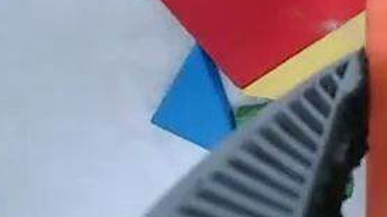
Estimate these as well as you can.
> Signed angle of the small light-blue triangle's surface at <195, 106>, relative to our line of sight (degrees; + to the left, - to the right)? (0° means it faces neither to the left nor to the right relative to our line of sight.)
19
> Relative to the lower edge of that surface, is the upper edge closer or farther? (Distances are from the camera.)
closer
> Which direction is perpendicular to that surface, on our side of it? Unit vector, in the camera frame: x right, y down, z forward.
x=-0.28, y=0.52, z=-0.80
